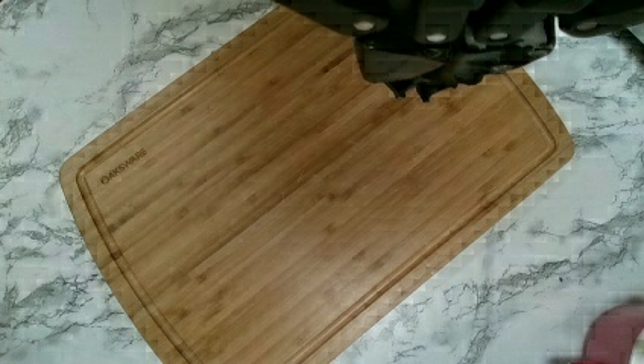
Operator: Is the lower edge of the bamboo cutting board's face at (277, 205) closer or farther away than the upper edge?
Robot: Closer
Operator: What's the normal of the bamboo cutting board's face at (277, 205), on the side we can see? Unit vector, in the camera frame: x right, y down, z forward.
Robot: (-0.06, -0.20, -0.98)
